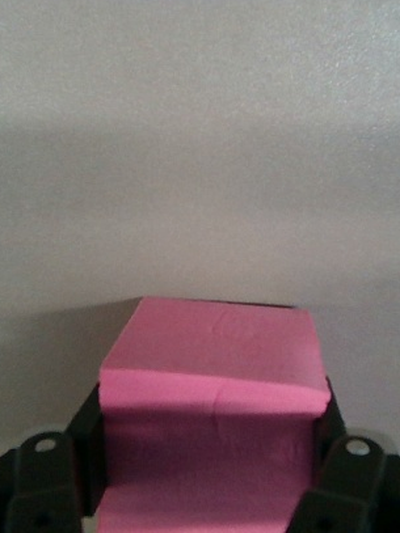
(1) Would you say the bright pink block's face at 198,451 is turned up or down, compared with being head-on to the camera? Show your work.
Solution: Normal (right, down, forward): (-0.11, 0.25, -0.96)
Result: Down
